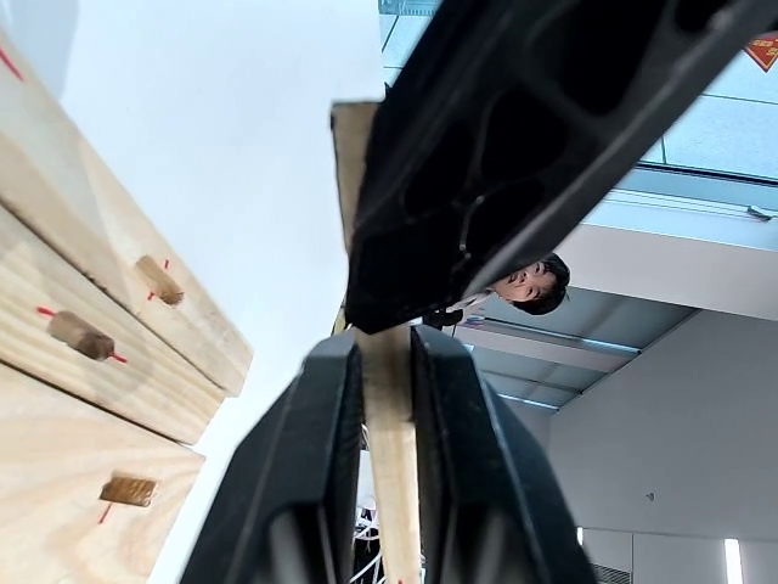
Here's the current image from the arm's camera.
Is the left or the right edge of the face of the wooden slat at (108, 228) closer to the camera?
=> Left.
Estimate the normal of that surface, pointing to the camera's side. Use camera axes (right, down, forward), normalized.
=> (0.98, 0.13, -0.16)
